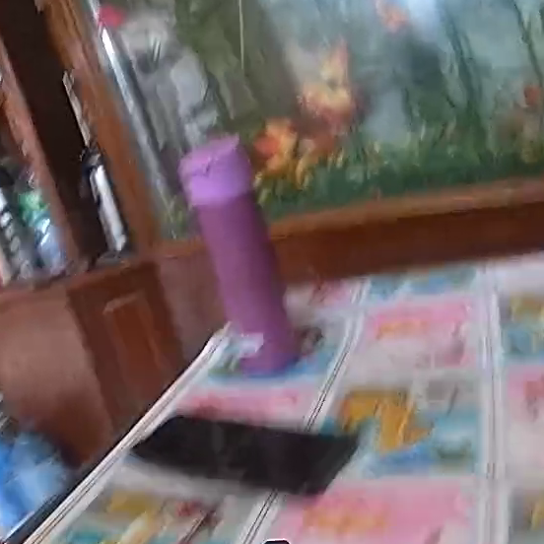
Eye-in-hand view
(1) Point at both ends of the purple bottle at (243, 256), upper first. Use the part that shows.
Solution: (206, 142) and (275, 372)
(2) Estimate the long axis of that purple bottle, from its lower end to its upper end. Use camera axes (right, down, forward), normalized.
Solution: x=-0.25, y=-0.94, z=-0.24
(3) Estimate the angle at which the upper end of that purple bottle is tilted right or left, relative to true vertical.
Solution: Left by 1°.
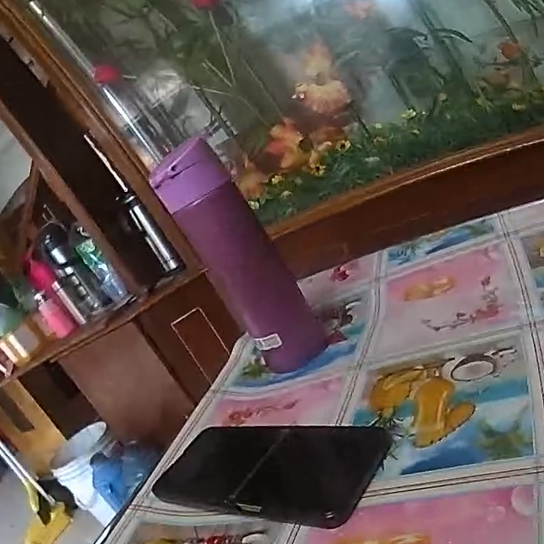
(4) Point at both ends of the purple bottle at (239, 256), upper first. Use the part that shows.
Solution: (167, 152) and (304, 365)
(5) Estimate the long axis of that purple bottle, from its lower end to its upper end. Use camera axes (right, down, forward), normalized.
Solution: x=-0.49, y=-0.84, z=-0.21
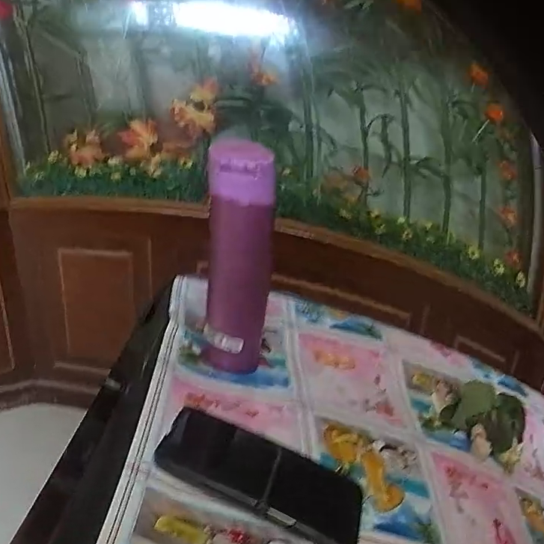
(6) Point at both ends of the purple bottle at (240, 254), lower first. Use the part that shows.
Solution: (228, 372) and (240, 136)
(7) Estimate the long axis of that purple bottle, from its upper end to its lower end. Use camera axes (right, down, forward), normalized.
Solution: x=-0.17, y=0.94, z=0.31
